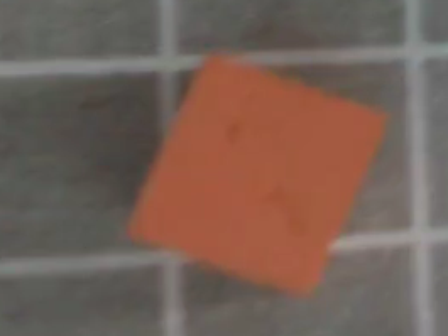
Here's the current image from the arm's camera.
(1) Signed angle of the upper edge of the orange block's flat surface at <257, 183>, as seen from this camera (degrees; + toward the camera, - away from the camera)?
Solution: 5
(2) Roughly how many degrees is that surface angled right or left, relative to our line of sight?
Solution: 0°
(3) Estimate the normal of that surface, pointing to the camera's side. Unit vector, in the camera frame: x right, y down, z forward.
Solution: [-0.01, 0.09, -1.00]
